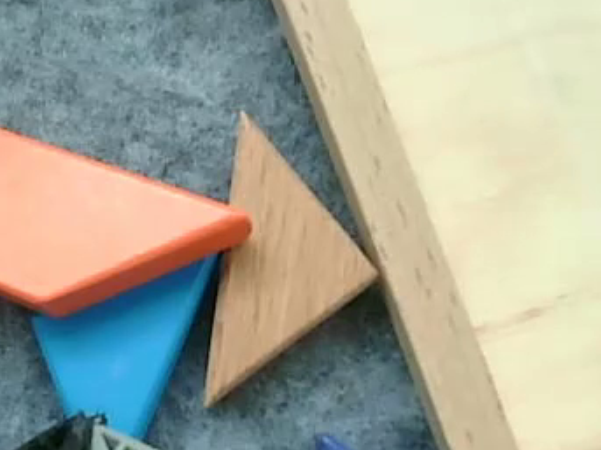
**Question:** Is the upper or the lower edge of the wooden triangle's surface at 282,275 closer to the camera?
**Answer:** lower

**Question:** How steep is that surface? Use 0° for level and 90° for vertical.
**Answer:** 1 degree

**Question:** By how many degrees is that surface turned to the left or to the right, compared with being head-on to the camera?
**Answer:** 0 degrees

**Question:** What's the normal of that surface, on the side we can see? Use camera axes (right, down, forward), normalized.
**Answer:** (0.02, -0.20, -0.98)

